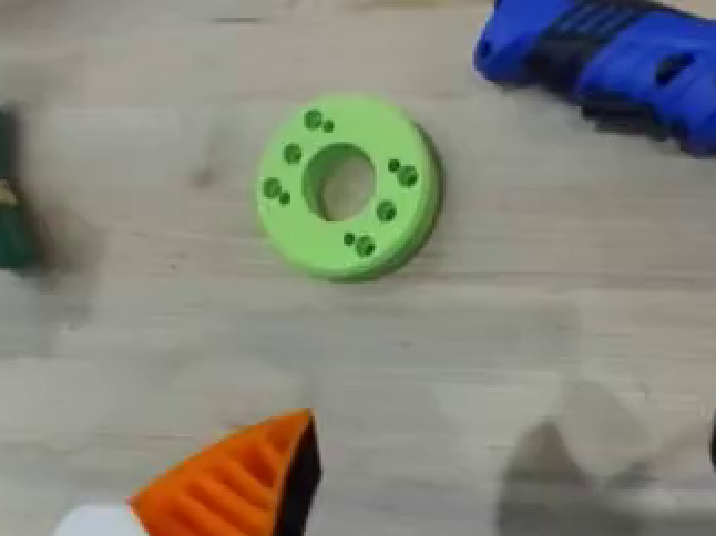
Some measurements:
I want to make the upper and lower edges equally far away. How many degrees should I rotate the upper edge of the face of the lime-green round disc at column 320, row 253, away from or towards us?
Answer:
turn it towards us by 14°
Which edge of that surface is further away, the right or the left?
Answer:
left
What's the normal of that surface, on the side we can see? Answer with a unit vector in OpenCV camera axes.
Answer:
x=-0.38, y=-0.21, z=-0.90
